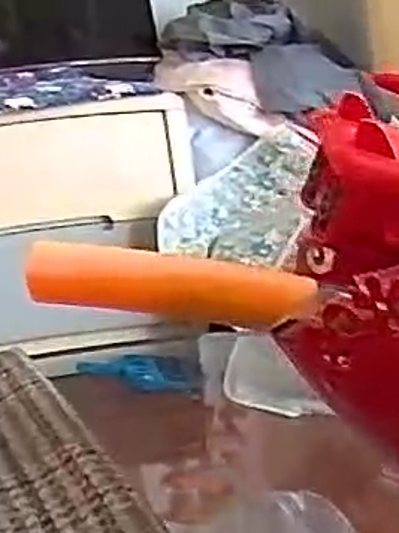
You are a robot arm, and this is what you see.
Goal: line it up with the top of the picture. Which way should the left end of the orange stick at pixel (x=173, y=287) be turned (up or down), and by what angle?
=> turn it down by 8°
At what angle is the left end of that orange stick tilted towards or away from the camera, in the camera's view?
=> away by 2°
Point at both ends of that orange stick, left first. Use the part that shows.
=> (x=23, y=272) and (x=321, y=314)
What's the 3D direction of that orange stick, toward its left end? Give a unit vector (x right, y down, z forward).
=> x=-0.99, y=-0.11, z=0.01
